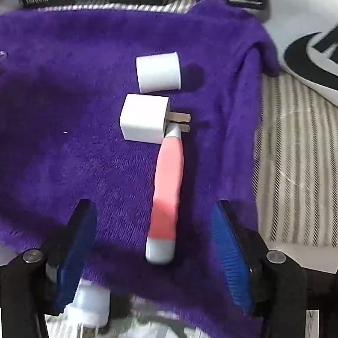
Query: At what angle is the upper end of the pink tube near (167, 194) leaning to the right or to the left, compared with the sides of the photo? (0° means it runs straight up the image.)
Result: Right by 6 degrees.
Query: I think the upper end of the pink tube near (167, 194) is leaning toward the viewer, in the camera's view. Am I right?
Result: No.
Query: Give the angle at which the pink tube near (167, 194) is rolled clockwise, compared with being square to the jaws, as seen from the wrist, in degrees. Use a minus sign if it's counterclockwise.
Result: 8
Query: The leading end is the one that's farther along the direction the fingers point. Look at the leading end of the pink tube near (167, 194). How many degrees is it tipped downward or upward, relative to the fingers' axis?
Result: Up by 49 degrees.
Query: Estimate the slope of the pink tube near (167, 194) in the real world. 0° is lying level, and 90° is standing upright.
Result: 4 degrees.
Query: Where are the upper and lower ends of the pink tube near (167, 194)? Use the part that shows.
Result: (173, 124) and (159, 264)
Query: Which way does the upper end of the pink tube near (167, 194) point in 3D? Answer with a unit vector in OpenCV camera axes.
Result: x=0.09, y=-0.94, z=0.34
